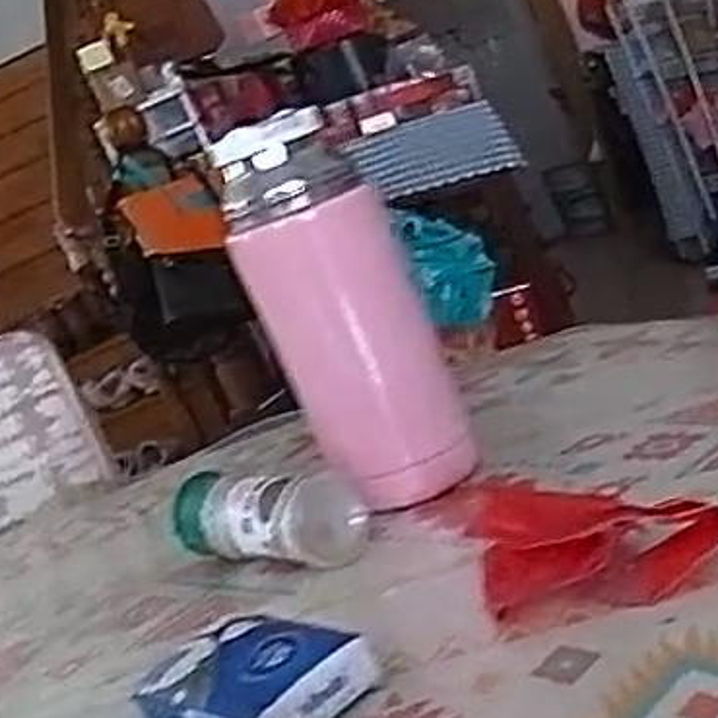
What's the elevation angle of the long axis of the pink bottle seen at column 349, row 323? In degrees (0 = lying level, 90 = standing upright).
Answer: 88 deg
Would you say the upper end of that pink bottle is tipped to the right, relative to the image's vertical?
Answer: nope
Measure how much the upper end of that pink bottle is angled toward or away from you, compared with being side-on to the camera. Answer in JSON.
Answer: {"direction": "toward", "degrees": 9}
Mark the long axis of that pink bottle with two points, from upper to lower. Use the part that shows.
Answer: column 279, row 147 and column 416, row 502
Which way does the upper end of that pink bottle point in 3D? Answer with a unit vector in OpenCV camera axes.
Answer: x=-0.33, y=-0.93, z=-0.18
